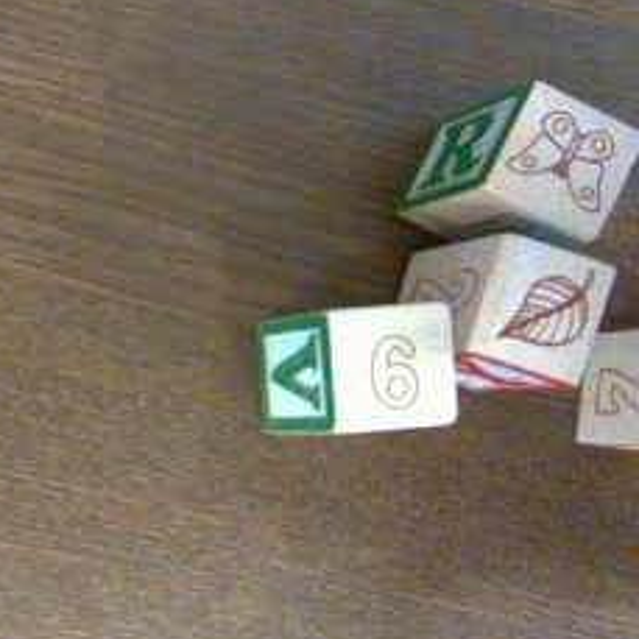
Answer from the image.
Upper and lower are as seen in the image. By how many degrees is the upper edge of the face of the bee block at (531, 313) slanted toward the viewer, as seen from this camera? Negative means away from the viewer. -7
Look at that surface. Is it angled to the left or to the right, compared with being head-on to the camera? To the right
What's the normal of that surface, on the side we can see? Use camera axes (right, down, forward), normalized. (0.55, -0.10, -0.83)
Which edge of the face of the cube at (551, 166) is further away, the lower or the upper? The upper edge
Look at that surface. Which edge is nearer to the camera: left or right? The left edge
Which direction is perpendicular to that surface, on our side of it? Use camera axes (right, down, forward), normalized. (0.55, -0.09, -0.83)
